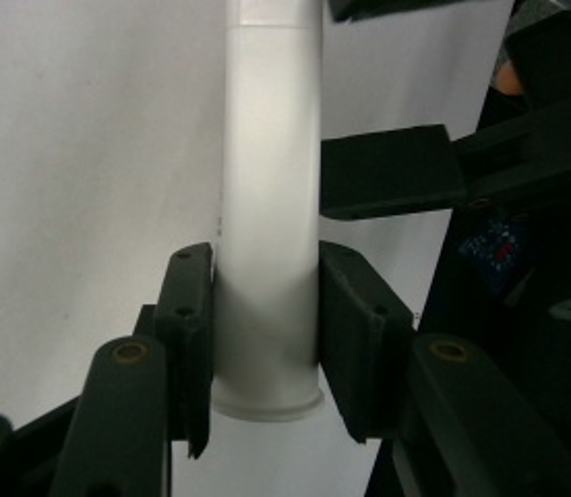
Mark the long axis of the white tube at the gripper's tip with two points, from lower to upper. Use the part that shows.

(258, 420) and (282, 0)

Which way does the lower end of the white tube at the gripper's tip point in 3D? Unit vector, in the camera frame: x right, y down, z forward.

(-0.06, 1.00, 0.03)

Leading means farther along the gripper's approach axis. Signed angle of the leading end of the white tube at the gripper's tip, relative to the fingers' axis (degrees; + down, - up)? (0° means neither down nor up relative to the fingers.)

-75

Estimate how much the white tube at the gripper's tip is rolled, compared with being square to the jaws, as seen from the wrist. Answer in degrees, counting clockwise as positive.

3

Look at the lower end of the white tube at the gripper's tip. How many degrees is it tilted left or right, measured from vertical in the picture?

3° left

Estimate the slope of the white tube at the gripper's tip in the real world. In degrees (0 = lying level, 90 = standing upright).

6°

